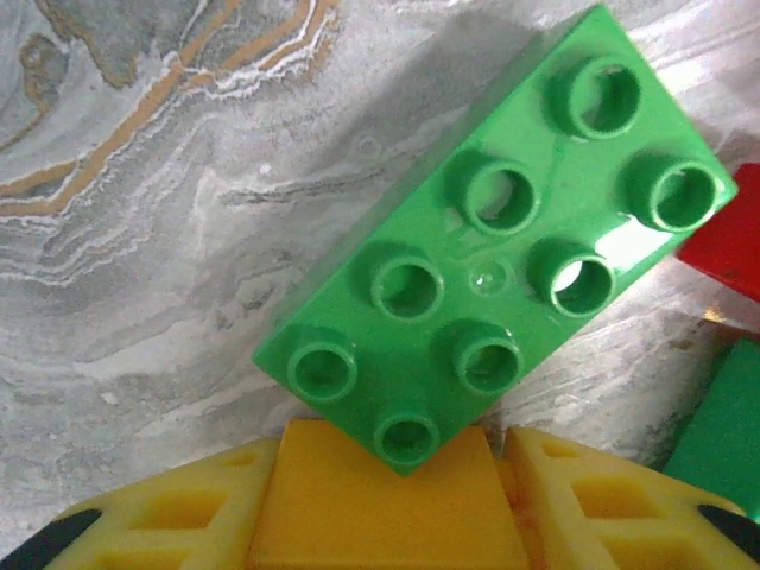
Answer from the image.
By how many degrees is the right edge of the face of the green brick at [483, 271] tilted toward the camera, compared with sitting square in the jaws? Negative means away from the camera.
-3
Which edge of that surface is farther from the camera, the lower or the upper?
The lower edge
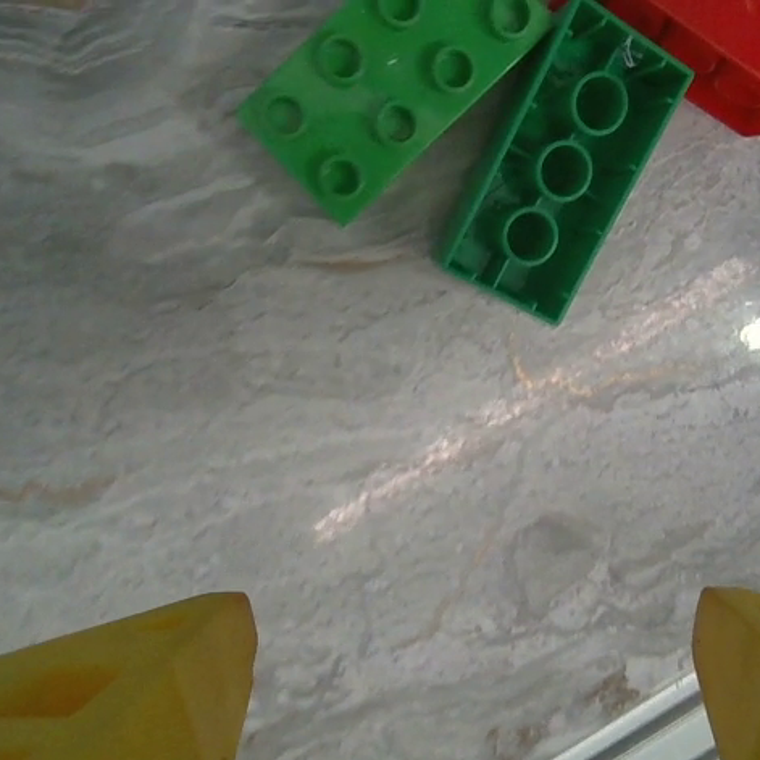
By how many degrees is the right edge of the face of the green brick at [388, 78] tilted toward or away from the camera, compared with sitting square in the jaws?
11° away from the camera
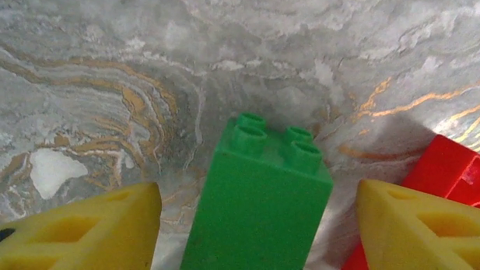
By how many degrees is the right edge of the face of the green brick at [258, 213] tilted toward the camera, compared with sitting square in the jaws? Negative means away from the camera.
-1
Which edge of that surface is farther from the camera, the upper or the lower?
The lower edge
